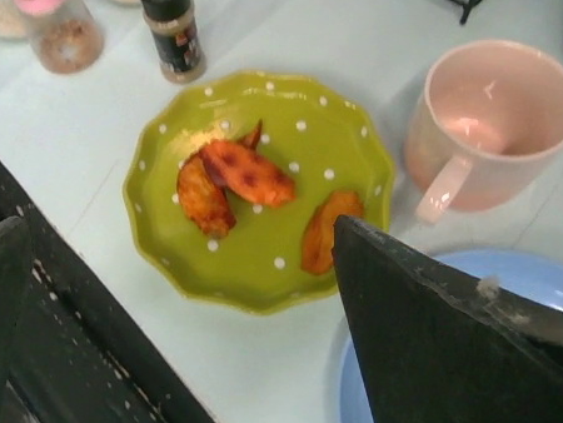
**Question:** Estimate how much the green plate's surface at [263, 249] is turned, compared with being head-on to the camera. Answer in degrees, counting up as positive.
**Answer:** 18

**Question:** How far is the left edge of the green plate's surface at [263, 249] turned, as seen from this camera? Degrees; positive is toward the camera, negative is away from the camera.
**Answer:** -2

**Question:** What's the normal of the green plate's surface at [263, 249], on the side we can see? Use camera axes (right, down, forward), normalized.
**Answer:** x=0.00, y=-0.38, z=-0.92

